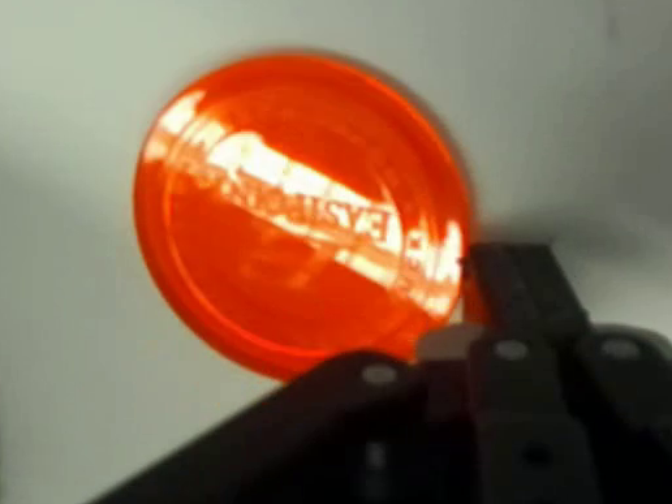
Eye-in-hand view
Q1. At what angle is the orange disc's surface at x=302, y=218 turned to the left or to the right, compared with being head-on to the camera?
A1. Left by 20°

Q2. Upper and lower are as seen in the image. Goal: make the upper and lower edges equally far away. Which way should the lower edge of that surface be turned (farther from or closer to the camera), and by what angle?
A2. Turn it closer to the camera by 18°

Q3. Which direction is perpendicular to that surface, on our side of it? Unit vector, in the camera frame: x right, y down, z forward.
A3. x=-0.29, y=0.33, z=-0.90

